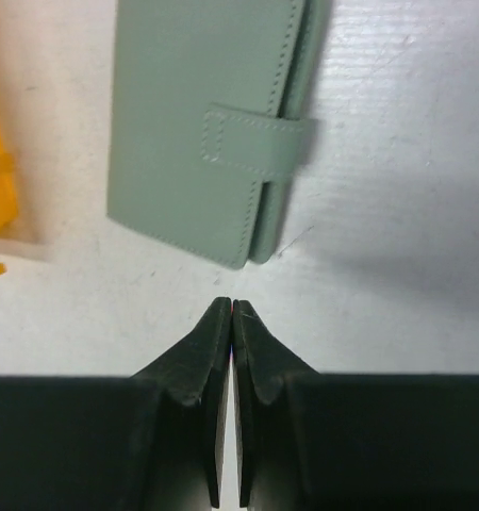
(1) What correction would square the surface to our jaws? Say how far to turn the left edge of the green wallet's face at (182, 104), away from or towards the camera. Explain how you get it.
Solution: Normal (right, down, forward): [-0.45, 0.30, -0.84]
Line between the fingertips: [1.00, 0.00, 0.01]
Result: Turn it towards the camera by 27°.
